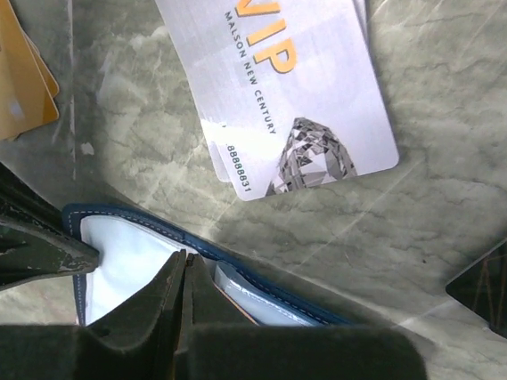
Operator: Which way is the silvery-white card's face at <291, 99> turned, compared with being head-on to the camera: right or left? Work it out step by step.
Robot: Normal (right, down, forward): (-0.36, 0.38, -0.85)
Result: Left
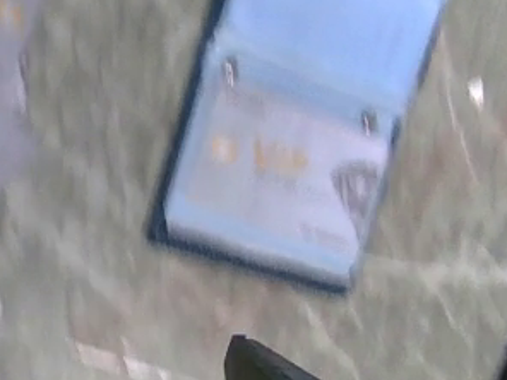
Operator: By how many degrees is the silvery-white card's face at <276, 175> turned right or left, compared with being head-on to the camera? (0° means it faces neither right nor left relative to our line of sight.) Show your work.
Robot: Normal (right, down, forward): (0.44, 0.05, -0.89)
Result: Right by 28°
